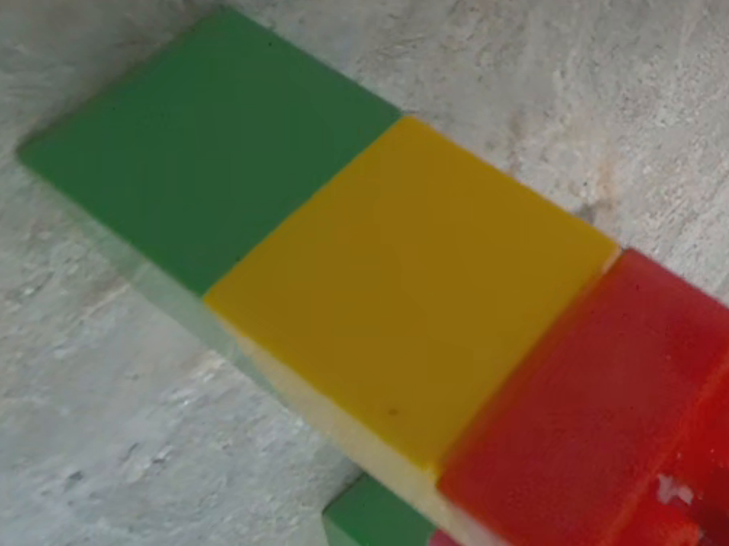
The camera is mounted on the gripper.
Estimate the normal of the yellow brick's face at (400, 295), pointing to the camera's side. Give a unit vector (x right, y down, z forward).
x=-0.30, y=-0.48, z=-0.82
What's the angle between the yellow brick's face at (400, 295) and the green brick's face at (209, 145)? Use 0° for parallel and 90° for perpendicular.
1°
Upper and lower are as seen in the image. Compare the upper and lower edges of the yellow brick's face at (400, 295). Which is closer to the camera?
lower
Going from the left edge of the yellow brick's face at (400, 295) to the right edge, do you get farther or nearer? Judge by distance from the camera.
nearer
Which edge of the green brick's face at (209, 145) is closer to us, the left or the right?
right
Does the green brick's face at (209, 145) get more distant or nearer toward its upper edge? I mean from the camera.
more distant
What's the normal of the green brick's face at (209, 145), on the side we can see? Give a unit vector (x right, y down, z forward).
x=-0.32, y=-0.49, z=-0.81
